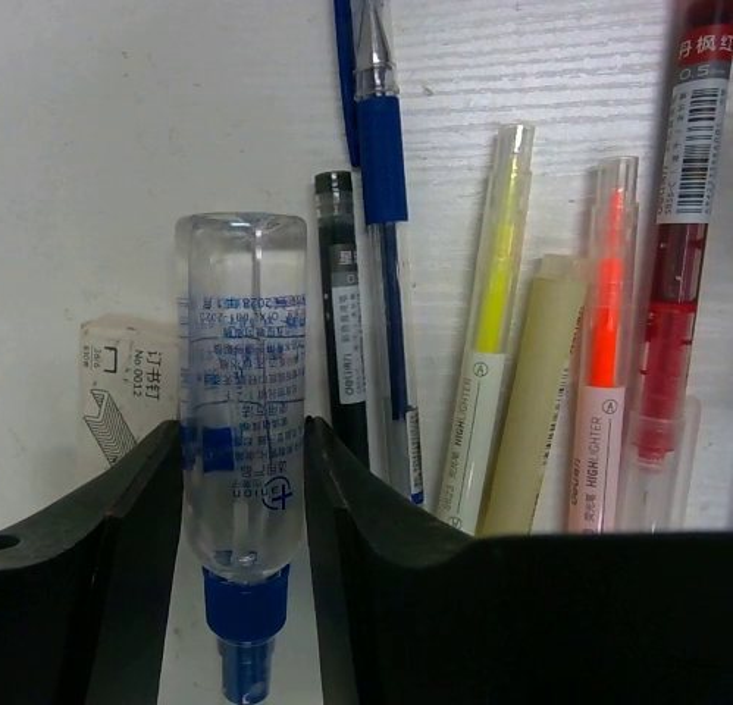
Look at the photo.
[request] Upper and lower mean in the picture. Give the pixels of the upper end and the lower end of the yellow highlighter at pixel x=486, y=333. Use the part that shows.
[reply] x=517, y=125 and x=455, y=530
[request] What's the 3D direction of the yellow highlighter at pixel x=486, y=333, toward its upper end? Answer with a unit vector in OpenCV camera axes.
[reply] x=0.12, y=-0.99, z=-0.12
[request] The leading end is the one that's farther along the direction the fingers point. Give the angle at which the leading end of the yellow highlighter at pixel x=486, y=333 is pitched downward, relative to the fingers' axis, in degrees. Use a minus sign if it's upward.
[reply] -48
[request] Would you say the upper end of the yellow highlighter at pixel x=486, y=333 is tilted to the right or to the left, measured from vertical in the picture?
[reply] right
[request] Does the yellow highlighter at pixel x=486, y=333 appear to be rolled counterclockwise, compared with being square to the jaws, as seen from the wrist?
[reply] no
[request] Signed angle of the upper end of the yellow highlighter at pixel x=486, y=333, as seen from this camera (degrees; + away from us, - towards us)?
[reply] -4
